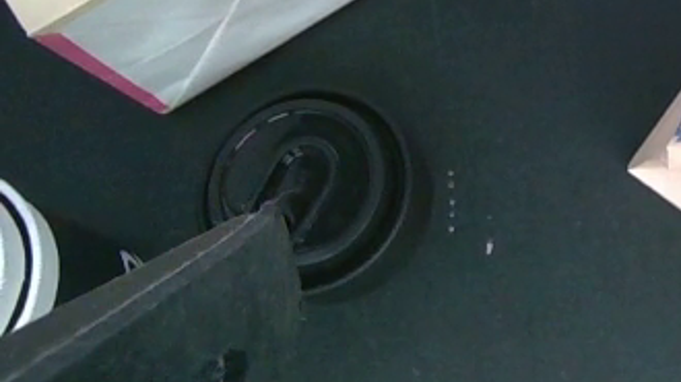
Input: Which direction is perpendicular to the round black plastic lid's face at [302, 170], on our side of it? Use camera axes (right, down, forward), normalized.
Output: x=-0.25, y=-0.15, z=-0.96
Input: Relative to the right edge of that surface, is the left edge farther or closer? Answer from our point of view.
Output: Farther
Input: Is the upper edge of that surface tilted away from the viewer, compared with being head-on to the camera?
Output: Yes
